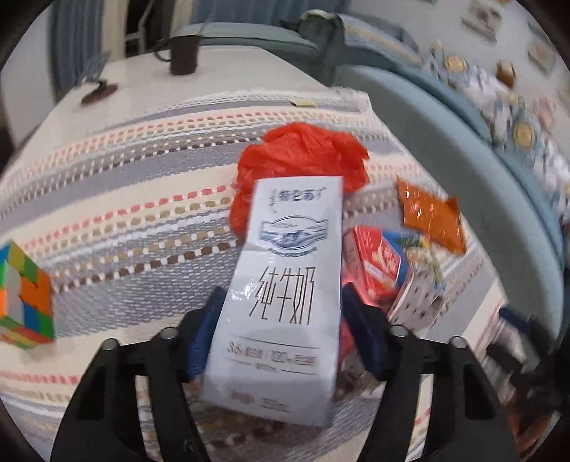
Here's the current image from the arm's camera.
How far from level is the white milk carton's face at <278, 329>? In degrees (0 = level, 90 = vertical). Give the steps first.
Normal (right, down, forward): [-0.08, -0.67, -0.74]
Up: [0.22, -0.56, -0.80]
Result: 19°

